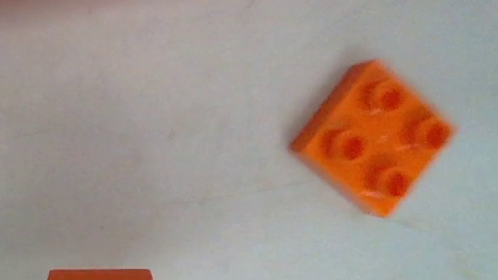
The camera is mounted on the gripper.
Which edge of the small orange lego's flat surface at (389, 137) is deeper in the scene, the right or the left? Right
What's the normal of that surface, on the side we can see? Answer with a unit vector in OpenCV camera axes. (0.29, 0.01, -0.96)
